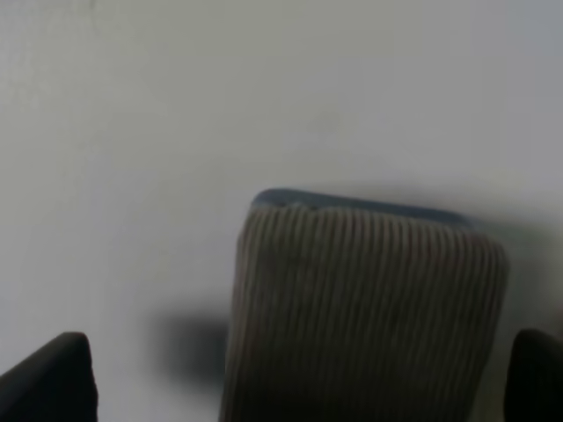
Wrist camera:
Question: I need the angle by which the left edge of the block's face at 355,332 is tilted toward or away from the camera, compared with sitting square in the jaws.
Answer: 2° away

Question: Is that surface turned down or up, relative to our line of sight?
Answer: down

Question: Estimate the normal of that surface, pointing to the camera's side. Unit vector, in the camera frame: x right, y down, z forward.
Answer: [0.00, 0.23, -0.97]

